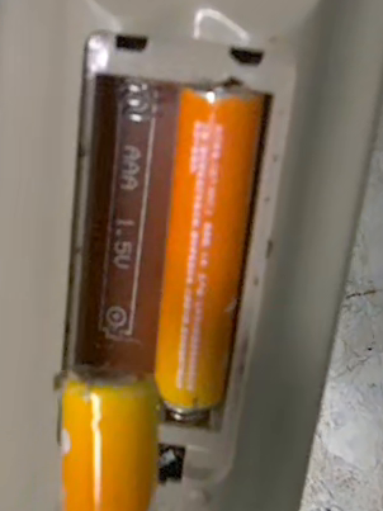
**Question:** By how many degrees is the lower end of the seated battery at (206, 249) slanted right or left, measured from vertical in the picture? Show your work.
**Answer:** Ends: lower (185, 418); upper (226, 80)
Result: 7° left

